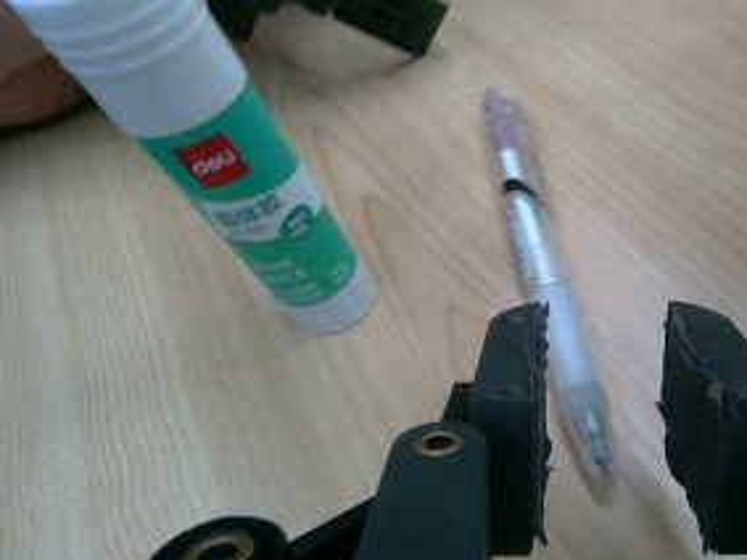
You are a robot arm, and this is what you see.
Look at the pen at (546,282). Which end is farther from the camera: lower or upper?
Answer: upper
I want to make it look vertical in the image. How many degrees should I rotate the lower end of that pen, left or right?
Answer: turn it 16° left
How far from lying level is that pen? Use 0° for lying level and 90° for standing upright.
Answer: 4°
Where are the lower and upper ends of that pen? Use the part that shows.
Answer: (601,469) and (489,88)
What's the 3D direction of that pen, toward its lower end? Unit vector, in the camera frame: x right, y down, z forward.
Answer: [0.08, 0.80, -0.60]
